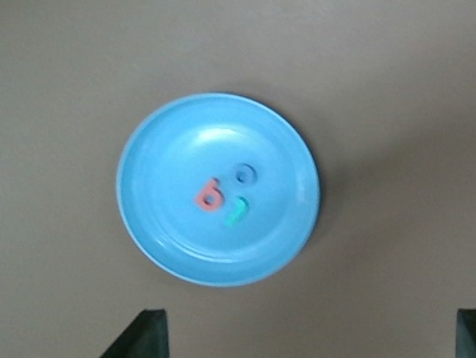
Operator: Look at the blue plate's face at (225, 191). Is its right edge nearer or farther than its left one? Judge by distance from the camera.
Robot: Nearer.
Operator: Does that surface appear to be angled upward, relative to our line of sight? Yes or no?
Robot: No.
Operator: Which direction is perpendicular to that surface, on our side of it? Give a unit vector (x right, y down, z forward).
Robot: [-0.16, 0.24, -0.96]
